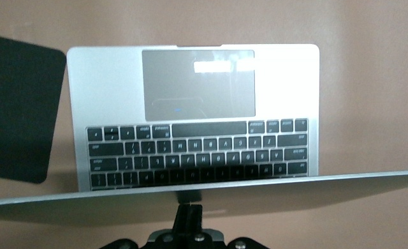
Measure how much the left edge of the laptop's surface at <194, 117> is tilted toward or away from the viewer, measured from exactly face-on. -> 3 degrees toward the viewer
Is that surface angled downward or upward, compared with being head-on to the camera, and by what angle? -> 3 degrees downward
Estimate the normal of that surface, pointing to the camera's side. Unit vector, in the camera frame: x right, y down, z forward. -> (0.10, 0.07, -0.99)
